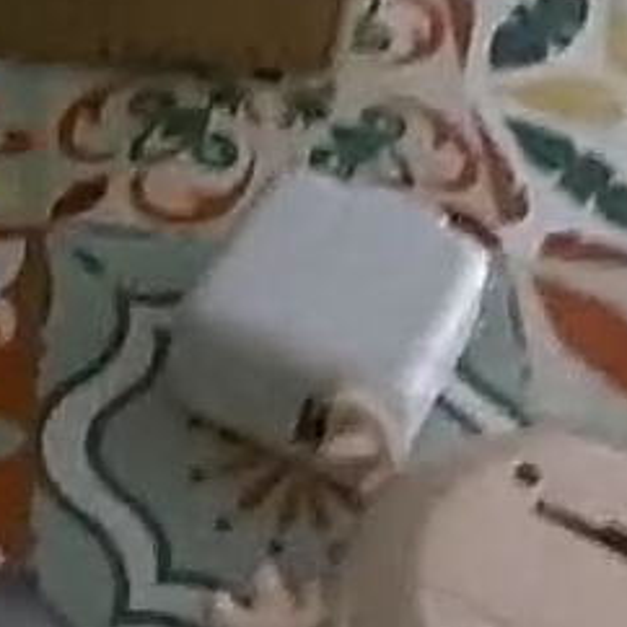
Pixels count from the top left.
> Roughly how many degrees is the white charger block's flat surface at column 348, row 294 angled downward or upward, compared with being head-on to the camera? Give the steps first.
Normal (right, down, forward): [0.15, -0.65, -0.74]
Result: upward by 42°
